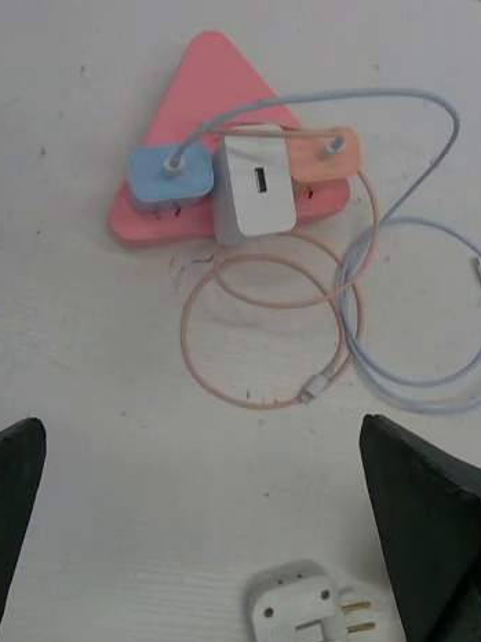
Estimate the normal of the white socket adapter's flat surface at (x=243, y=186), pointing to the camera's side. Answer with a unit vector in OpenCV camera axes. x=0.25, y=0.03, z=-0.97
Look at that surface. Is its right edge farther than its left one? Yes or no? yes
